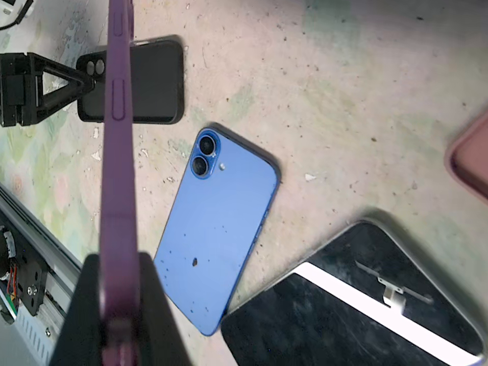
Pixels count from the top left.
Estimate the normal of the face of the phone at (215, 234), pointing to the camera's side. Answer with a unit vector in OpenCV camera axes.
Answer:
(-0.46, 0.15, -0.87)
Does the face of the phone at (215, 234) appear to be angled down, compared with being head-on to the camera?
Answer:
yes
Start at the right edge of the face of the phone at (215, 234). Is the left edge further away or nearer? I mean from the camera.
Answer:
further away
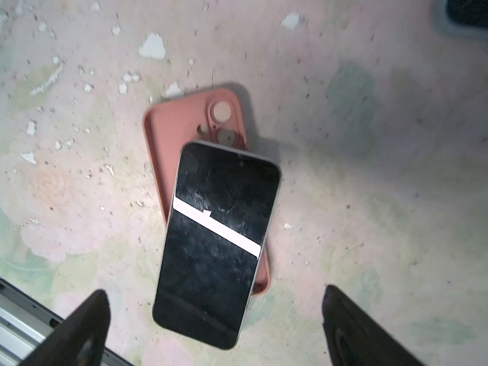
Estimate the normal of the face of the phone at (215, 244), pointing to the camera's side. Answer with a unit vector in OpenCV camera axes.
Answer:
(-0.07, 0.24, -0.97)
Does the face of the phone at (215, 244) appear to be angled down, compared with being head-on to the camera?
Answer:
yes
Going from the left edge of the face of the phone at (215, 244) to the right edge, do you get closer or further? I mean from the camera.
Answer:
closer
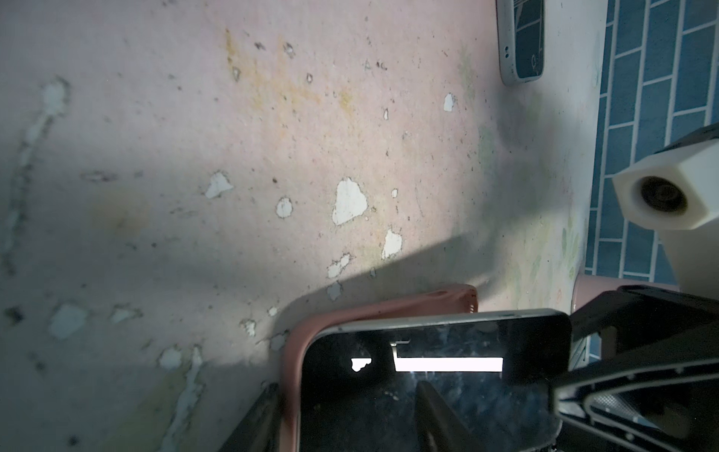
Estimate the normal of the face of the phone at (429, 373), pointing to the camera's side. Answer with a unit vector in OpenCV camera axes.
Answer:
(0.38, -0.02, -0.93)
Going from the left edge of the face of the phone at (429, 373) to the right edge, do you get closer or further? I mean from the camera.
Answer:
further
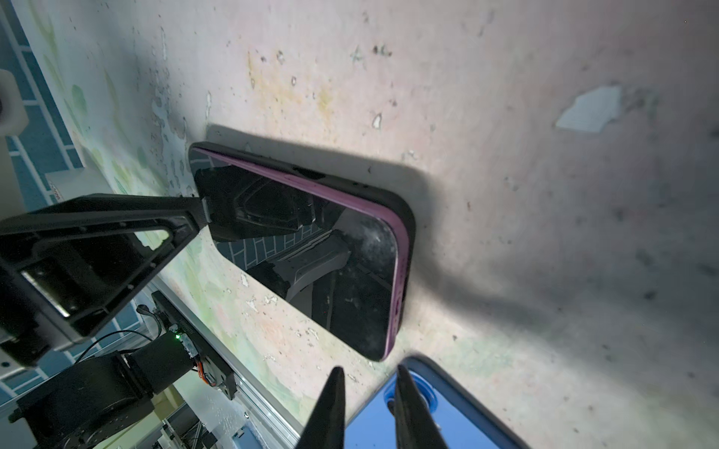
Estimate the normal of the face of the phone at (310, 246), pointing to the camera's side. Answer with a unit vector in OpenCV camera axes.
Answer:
(-0.57, 0.35, -0.74)
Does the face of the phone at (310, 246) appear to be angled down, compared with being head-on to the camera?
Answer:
yes
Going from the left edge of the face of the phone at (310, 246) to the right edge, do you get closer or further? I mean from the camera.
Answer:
closer
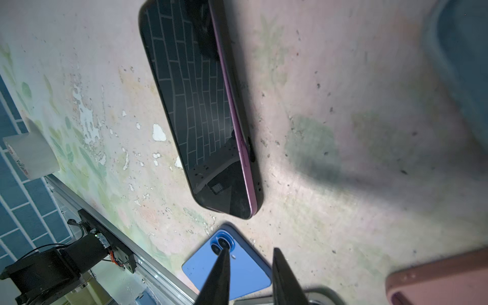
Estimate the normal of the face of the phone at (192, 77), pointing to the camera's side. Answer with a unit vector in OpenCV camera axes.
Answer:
(-0.06, 0.37, -0.93)
